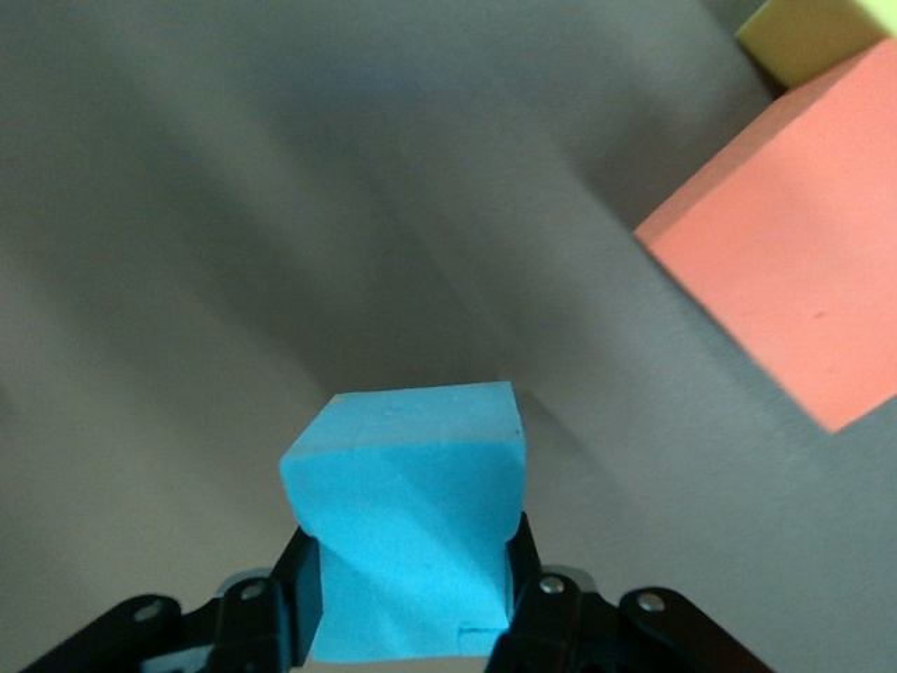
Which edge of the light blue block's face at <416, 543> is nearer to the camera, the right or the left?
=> right
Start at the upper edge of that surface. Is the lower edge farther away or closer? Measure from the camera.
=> farther away
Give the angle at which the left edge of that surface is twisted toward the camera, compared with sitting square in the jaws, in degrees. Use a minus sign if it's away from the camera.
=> -5
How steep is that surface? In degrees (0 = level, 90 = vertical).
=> 11 degrees
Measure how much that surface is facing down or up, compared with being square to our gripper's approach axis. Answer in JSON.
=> {"direction": "down", "degrees": 4}
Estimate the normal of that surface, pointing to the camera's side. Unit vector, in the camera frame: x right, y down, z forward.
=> (-0.08, 0.18, -0.98)
